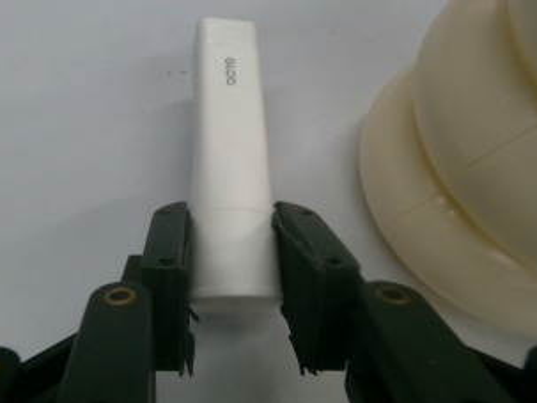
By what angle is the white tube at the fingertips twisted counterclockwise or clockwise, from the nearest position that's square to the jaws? 0 deg
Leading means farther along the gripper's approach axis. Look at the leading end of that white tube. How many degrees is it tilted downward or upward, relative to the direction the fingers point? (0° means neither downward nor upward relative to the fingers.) 53 deg up
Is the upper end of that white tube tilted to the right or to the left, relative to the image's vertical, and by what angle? 2 deg left
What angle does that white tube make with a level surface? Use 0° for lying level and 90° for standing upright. 4 deg
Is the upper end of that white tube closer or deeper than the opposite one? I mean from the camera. deeper
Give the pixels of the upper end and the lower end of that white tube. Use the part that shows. <224, 17> and <236, 311>
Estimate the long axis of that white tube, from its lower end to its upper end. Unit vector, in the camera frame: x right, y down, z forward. x=-0.07, y=-0.93, z=0.35
